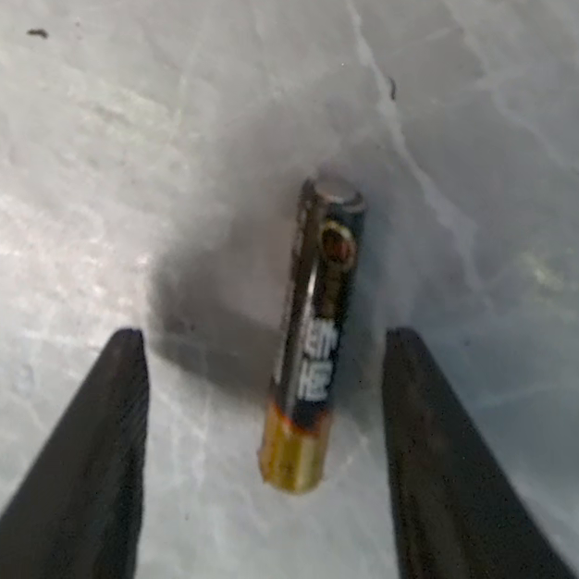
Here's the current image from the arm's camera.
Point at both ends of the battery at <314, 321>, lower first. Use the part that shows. <287, 491> and <336, 178>
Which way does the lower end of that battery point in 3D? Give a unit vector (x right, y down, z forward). (-0.15, 0.86, 0.49)
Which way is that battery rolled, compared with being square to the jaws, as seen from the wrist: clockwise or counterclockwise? CW
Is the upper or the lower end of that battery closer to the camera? upper
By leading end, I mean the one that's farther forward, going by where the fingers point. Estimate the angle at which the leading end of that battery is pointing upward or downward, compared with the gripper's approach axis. up by 70 deg
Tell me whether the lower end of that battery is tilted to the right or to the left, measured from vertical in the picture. left
